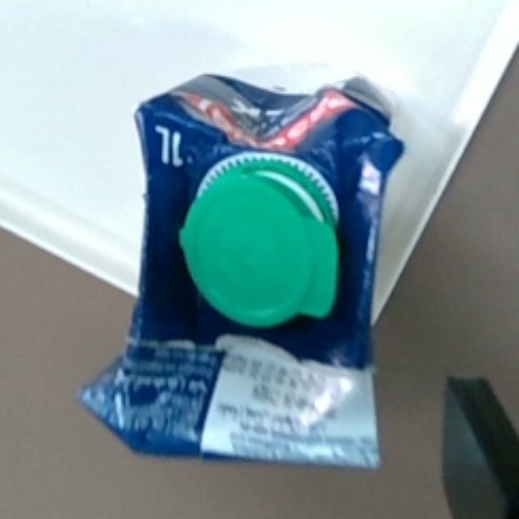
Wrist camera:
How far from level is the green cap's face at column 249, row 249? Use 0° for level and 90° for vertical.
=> 5 degrees
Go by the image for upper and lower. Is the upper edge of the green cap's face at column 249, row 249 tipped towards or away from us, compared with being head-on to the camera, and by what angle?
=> 13 degrees towards us
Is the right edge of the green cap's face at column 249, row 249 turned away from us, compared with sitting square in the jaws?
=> No
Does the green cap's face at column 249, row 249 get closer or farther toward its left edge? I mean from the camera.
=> Farther
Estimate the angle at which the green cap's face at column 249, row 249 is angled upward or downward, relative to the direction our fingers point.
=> 4 degrees upward
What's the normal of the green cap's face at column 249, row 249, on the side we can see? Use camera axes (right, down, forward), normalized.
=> (-0.20, 0.24, -0.95)
